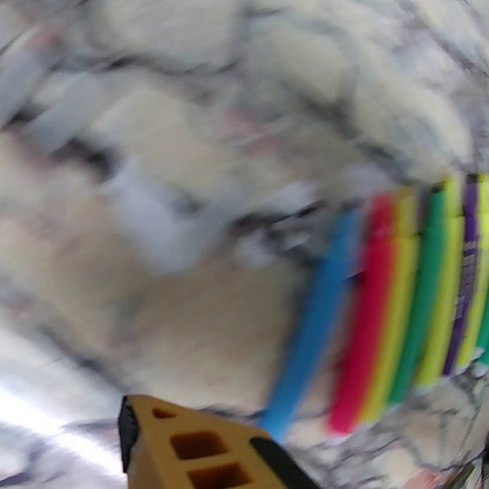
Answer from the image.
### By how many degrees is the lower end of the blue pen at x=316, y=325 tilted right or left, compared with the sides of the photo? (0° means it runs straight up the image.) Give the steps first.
Ends: lower x=266, y=436; upper x=350, y=207
Result: 20° left

